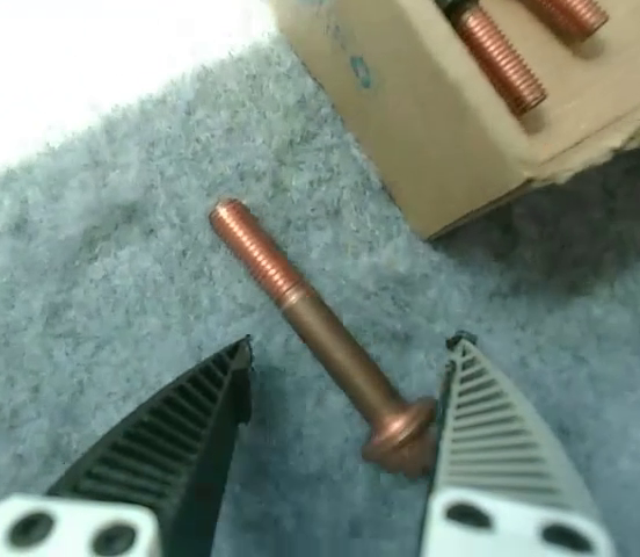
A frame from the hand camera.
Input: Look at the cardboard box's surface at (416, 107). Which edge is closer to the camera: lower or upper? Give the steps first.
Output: Normal (right, down, forward): x=-0.85, y=0.50, z=-0.20
Result: upper
